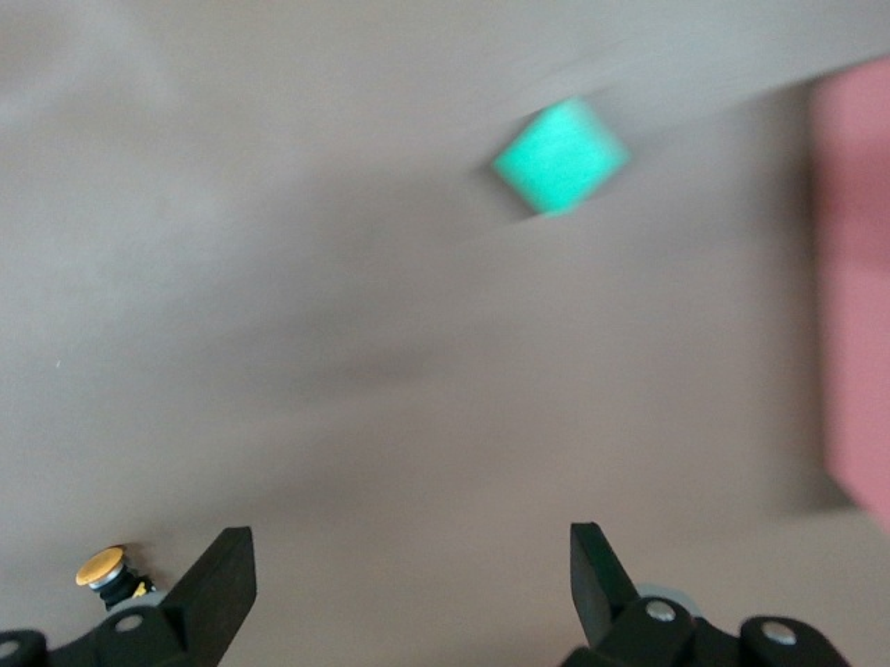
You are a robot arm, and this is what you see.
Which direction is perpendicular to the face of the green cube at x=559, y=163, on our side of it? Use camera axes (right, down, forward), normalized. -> (-0.05, 0.33, -0.94)
